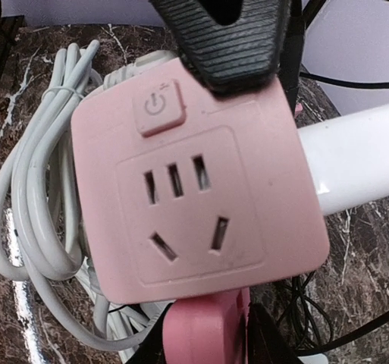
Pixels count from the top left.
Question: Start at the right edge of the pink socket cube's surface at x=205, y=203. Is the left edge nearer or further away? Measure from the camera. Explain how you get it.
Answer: Normal (right, down, forward): (-0.29, -0.06, -0.96)
Result: further away

